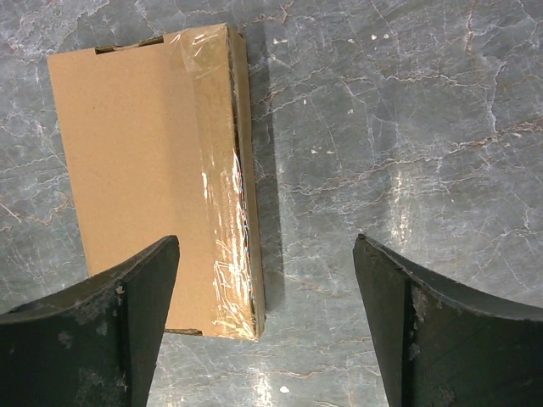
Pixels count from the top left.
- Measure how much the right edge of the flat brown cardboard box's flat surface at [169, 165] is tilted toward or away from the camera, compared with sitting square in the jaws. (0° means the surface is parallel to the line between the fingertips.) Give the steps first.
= Normal (right, down, forward): x=-0.26, y=0.22, z=-0.94
Line between the fingertips: x=1.00, y=-0.01, z=0.01
Result: Toward by 16 degrees.
